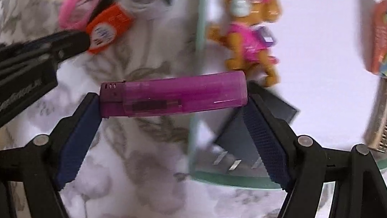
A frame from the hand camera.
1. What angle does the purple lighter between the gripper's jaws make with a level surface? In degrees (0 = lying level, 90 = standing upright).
9°.
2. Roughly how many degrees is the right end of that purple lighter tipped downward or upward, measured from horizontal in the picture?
5° up.
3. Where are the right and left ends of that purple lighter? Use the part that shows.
(246, 89) and (99, 100)
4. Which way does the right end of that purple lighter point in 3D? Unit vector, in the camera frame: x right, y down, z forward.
x=0.99, y=-0.09, z=0.04
